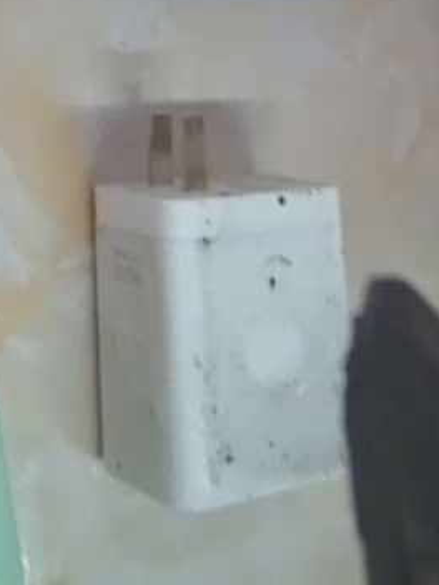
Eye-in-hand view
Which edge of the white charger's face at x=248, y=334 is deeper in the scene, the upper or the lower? the lower edge
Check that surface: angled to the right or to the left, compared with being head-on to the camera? to the right
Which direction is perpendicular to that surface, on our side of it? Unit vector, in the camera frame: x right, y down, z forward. [0.65, 0.14, -0.75]
